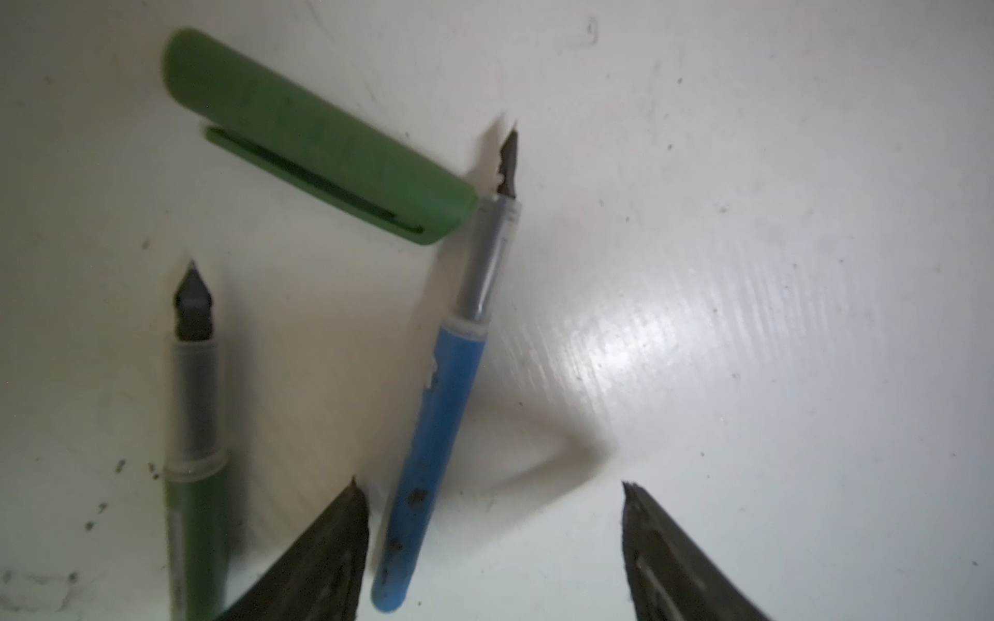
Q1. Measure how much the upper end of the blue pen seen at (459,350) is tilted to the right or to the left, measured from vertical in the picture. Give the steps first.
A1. Ends: upper (523,133); lower (382,611)
Result: right by 16°

